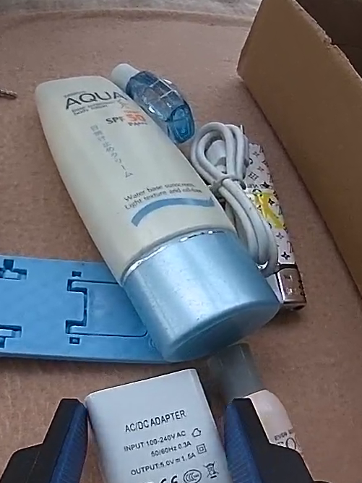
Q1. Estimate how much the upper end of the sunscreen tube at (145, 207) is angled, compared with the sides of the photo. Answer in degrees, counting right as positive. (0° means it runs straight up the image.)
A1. -32

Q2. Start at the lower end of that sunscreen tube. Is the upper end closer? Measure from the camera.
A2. nope

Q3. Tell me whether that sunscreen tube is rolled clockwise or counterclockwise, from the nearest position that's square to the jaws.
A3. counterclockwise

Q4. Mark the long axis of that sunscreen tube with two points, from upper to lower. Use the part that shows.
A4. (59, 71) and (230, 346)

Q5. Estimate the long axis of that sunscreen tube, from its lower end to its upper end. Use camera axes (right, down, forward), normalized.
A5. (-0.47, -0.74, 0.49)

